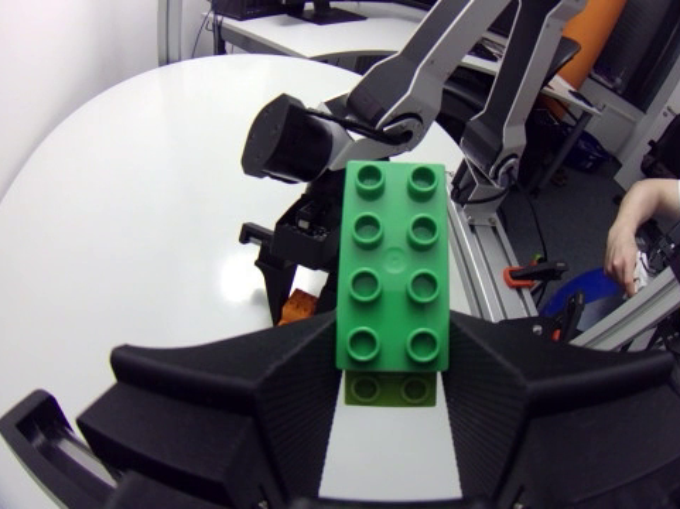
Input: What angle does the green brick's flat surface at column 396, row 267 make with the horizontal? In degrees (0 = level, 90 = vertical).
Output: 27 degrees
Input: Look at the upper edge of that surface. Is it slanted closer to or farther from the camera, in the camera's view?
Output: farther from the camera
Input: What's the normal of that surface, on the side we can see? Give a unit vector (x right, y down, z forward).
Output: x=-0.15, y=-0.25, z=-0.96
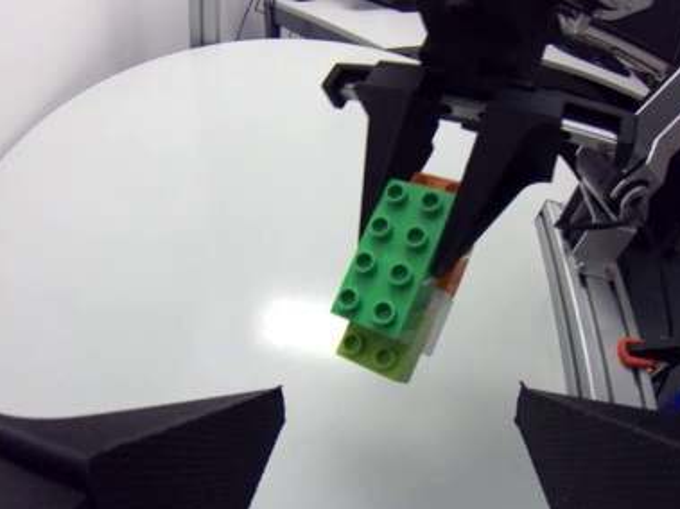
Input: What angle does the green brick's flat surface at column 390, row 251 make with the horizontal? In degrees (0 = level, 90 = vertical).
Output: 32 degrees
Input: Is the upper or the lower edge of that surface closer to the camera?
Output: the lower edge
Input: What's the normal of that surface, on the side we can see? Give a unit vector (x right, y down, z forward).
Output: x=-0.35, y=-0.32, z=-0.88
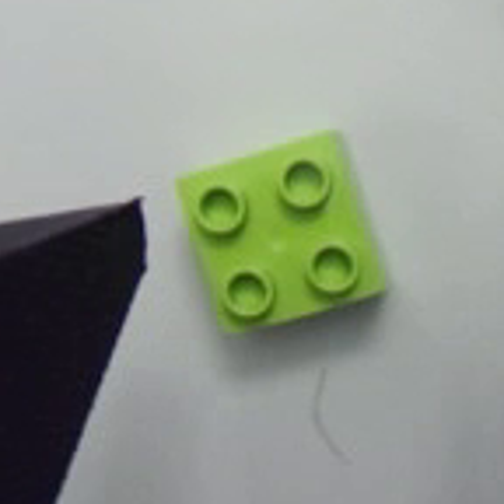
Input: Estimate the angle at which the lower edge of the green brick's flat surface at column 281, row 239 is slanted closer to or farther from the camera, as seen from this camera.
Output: 4 degrees farther from the camera
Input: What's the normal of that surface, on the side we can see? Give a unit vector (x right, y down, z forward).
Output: x=-0.12, y=0.09, z=-0.99
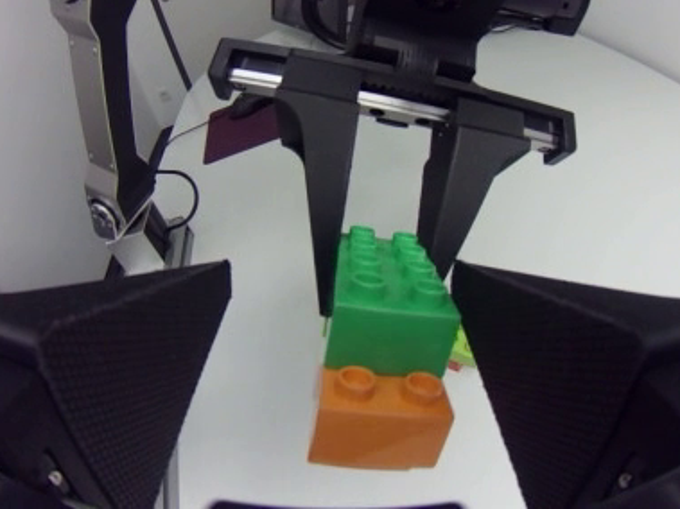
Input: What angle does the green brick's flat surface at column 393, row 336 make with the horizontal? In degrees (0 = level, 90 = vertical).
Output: 59 degrees
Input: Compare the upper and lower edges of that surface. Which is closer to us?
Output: the upper edge
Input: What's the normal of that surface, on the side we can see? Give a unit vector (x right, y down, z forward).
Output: x=0.02, y=0.24, z=-0.97
